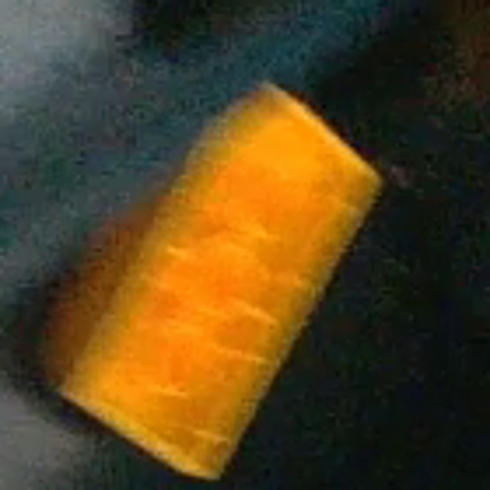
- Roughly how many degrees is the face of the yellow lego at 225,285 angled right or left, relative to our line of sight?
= right by 34 degrees
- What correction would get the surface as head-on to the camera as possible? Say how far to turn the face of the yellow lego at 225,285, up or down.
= turn it up by 7 degrees
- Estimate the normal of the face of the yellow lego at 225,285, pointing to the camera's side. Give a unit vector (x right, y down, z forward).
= [0.56, 0.08, -0.82]
